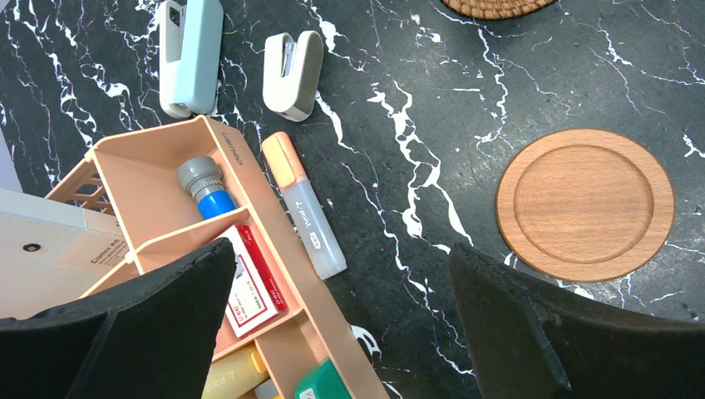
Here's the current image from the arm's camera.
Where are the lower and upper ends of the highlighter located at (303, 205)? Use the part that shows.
(334, 274) and (272, 134)
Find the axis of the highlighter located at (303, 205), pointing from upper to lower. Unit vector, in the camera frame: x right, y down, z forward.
(0.42, 0.89, -0.19)
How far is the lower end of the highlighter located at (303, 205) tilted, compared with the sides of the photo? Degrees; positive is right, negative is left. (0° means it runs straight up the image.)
24
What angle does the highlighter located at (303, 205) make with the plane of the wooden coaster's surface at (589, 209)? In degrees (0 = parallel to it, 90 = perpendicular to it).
1°.
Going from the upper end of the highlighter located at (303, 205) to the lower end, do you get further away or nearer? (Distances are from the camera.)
Nearer.
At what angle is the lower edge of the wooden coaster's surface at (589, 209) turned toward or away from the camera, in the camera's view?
2° toward the camera.
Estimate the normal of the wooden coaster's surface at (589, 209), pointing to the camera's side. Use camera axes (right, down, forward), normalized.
(-0.34, -0.07, -0.94)
